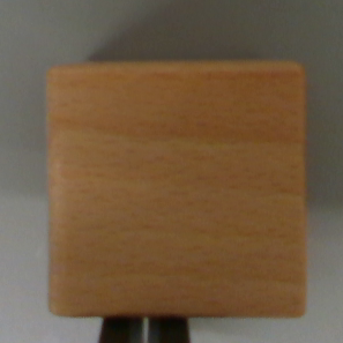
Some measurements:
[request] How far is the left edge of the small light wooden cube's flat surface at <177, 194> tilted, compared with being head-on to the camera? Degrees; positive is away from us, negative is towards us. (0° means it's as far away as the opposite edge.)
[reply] 1
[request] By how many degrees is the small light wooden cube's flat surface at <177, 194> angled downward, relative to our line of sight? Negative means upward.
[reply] 11
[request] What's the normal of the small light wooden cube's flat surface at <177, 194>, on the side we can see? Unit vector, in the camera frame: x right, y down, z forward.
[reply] [-0.02, 0.16, -0.99]
